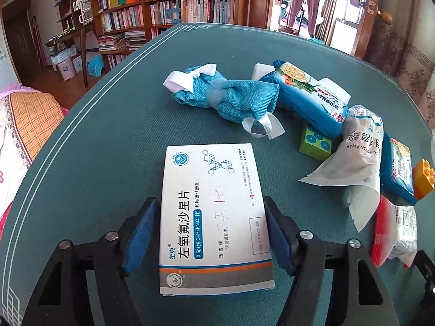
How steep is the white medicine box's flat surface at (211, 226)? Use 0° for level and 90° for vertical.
2 deg
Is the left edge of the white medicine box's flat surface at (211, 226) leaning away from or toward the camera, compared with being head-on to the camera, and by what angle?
0 deg
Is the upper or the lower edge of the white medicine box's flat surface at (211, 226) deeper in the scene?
the upper edge
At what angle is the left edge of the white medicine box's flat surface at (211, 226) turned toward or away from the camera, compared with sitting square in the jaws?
away from the camera by 1 deg
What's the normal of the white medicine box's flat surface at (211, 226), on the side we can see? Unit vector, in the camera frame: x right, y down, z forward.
(0.02, -0.57, -0.82)
